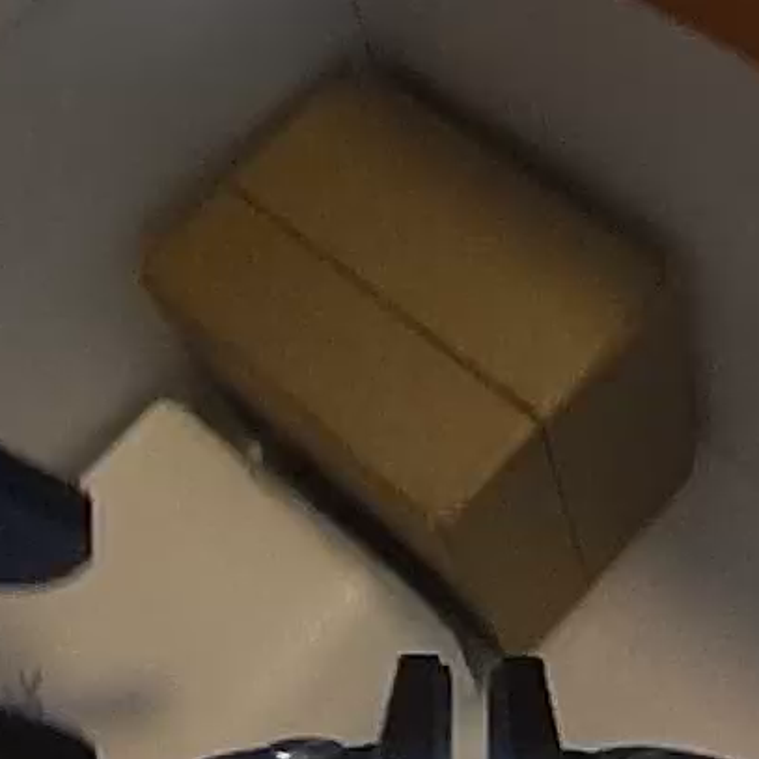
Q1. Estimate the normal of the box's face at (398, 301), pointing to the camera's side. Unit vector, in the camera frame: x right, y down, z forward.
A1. (-0.23, -0.45, -0.86)

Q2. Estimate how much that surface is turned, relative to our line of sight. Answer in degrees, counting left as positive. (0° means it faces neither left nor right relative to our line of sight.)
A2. 15

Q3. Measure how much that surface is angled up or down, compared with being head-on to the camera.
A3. 31 degrees up

